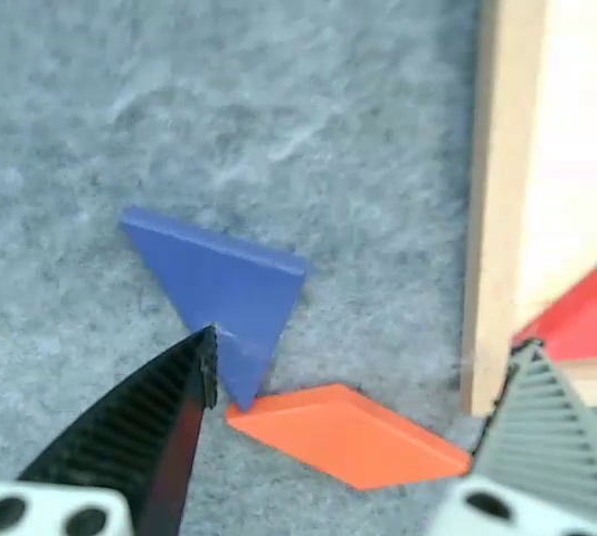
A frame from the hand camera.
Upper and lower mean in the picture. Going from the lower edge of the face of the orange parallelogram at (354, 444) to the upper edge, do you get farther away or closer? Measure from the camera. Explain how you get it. Normal (right, down, forward): (0.06, 0.41, -0.91)
Result: Closer.
